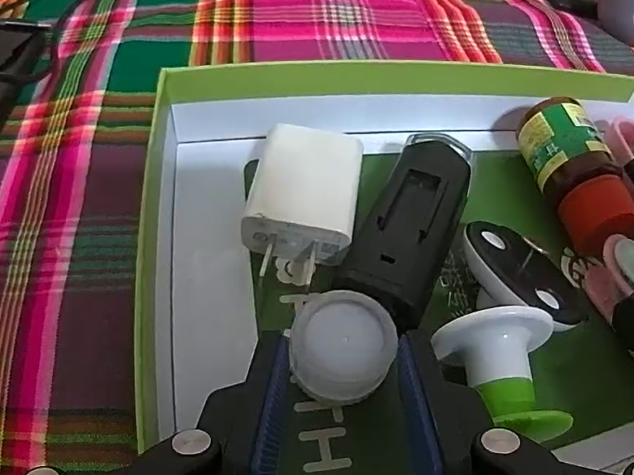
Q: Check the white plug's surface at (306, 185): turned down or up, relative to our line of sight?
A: up
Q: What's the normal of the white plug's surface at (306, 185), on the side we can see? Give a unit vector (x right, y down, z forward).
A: x=0.11, y=-0.55, z=-0.83
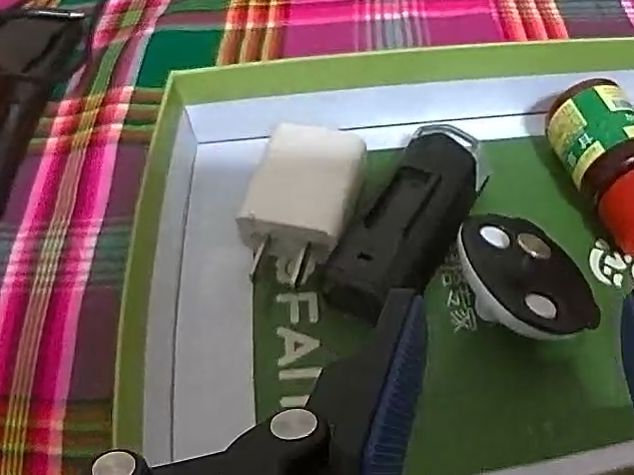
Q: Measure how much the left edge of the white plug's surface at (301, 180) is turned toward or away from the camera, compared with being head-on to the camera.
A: 8 degrees away from the camera
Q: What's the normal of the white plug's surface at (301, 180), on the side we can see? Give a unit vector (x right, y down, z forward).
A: x=-0.10, y=-0.55, z=-0.83
